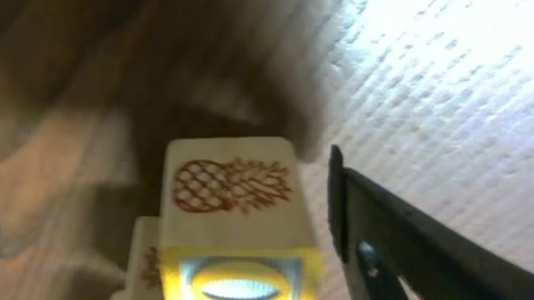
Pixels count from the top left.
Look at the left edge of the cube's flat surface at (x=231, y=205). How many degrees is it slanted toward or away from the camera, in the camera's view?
4 degrees toward
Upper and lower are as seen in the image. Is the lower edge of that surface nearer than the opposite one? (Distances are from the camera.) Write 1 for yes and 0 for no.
1
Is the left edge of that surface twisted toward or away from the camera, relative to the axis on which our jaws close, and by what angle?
4 degrees away
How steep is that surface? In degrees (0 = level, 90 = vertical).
90 degrees
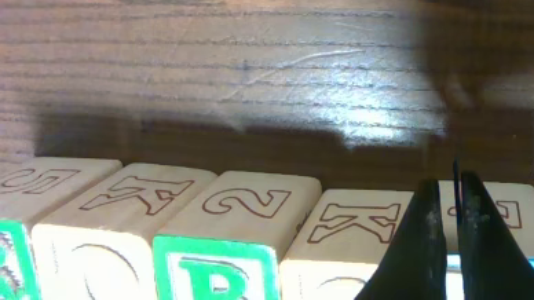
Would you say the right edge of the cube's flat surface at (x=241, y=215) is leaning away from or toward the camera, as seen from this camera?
Toward
